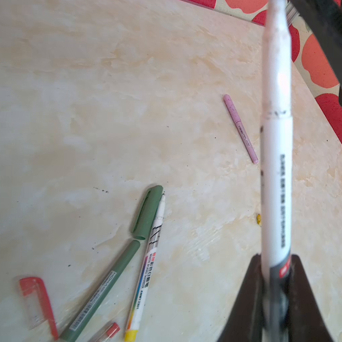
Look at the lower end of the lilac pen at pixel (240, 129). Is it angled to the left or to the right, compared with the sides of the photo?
right

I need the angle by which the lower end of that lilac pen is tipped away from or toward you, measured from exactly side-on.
18 degrees toward

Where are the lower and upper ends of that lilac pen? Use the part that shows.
(256, 163) and (224, 94)

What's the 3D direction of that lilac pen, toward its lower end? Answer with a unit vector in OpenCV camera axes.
x=0.35, y=0.90, z=-0.27

